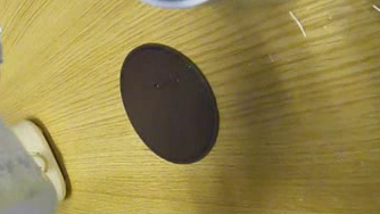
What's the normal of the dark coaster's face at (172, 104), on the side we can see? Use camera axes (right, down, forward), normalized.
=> [-0.58, 0.27, -0.77]
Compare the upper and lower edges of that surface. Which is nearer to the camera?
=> Upper.
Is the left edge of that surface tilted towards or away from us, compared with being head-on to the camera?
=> Away.
